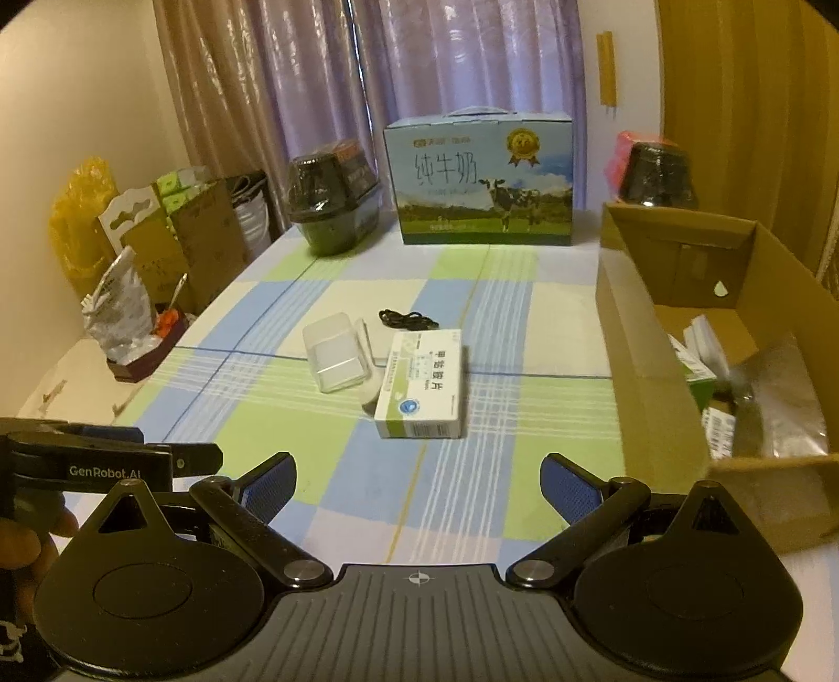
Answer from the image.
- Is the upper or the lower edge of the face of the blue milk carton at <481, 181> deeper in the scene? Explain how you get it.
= Normal (right, down, forward): [-0.23, 0.63, -0.74]
Result: lower
